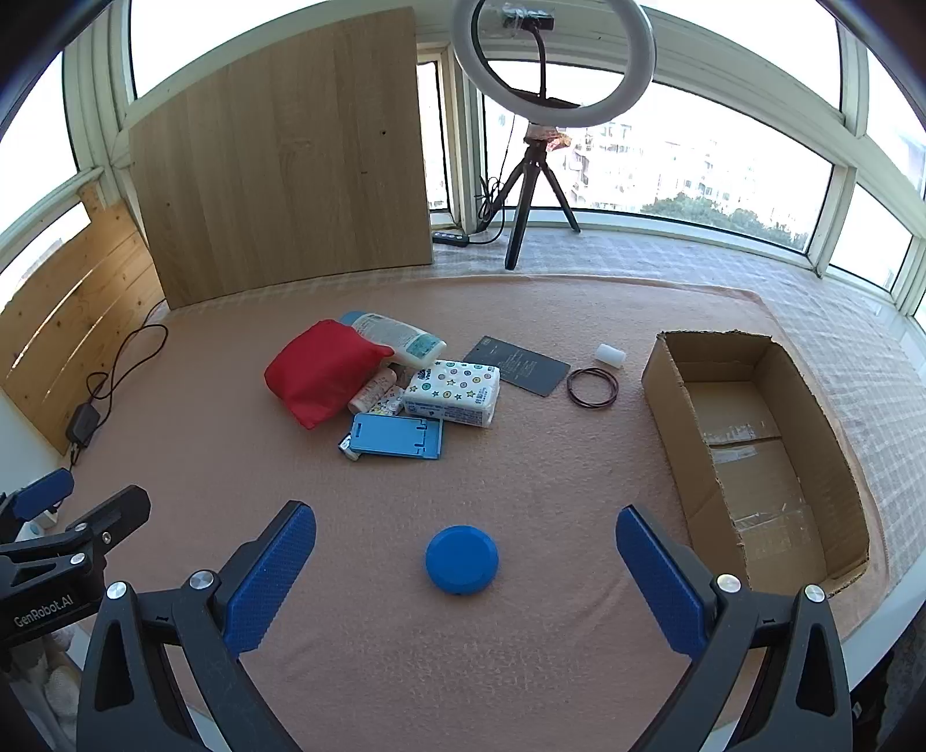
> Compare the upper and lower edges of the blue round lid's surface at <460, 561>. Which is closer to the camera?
the lower edge
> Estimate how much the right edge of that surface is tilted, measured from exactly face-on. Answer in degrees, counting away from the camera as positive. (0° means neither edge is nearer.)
-4
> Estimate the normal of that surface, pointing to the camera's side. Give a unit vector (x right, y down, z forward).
[-0.07, -0.68, -0.73]
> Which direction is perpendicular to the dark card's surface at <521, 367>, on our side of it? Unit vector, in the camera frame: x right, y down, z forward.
[-0.06, -0.68, -0.73]
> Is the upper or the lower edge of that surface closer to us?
the lower edge
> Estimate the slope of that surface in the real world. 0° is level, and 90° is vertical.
0°
